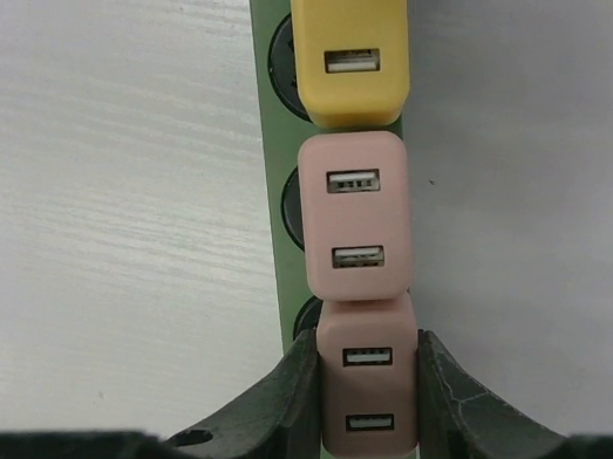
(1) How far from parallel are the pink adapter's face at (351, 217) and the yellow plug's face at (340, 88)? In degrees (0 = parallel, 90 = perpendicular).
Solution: 3°
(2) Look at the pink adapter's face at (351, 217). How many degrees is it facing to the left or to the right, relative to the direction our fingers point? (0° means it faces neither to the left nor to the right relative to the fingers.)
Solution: 1° right
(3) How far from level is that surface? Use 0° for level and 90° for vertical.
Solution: 1°
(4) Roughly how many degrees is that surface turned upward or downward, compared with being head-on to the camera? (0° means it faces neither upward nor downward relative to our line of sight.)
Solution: 4° down
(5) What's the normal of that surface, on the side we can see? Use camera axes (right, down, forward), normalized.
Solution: [-0.13, 0.09, -0.99]
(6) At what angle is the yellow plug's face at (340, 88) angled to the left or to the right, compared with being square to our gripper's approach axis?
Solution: 3° right
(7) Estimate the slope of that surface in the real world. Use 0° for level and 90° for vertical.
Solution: 2°
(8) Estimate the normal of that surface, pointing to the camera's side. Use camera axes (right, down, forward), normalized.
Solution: [-0.09, 0.13, -0.99]
